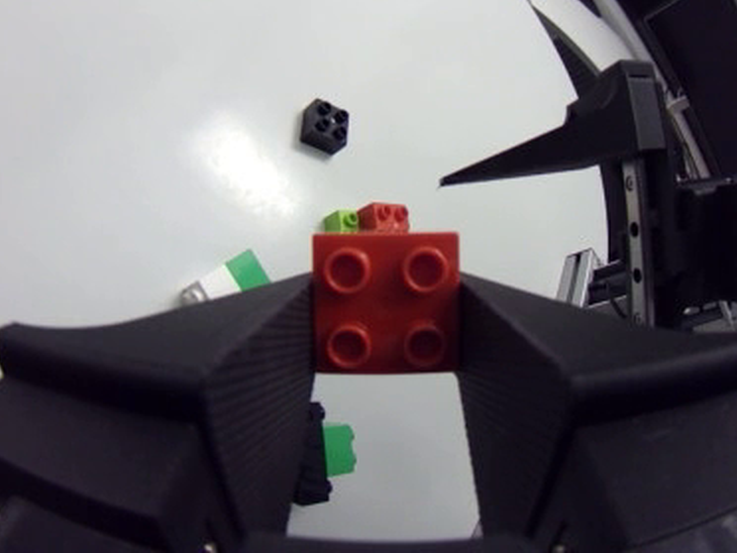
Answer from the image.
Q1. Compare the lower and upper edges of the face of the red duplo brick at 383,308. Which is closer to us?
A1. The upper edge

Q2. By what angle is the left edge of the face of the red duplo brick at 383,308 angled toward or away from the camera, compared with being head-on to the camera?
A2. Away from the camera by 2°

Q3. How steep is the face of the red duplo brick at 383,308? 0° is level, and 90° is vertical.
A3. 45°

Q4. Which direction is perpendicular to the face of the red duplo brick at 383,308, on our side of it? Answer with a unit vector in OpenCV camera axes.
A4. [-0.06, 0.10, -0.99]

